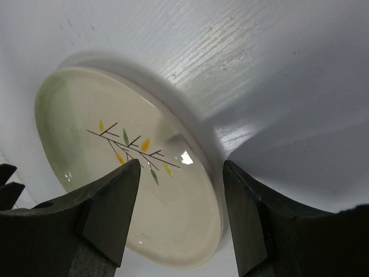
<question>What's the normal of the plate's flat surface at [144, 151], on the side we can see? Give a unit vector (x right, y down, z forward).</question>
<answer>(-0.48, 0.47, -0.74)</answer>
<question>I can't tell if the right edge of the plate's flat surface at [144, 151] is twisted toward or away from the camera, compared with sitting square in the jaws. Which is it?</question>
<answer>Toward</answer>
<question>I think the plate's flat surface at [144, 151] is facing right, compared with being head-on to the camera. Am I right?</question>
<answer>No</answer>
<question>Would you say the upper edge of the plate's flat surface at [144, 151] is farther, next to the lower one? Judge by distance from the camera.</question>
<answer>No</answer>
